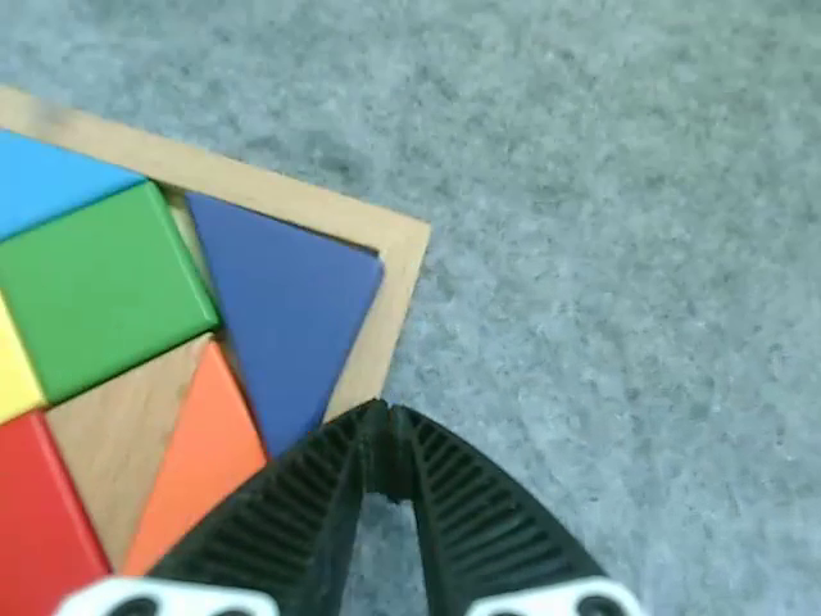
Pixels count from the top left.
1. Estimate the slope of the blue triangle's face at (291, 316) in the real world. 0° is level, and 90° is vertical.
1°
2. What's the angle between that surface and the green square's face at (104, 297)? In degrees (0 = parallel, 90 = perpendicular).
1°
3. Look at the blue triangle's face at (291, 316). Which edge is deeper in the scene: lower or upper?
upper
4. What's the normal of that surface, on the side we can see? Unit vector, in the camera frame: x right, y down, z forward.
[0.07, -0.23, -0.97]
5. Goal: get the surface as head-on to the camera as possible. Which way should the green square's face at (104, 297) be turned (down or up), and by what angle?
turn it down by 14°
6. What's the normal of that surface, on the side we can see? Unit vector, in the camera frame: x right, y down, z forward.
[0.09, -0.21, -0.97]
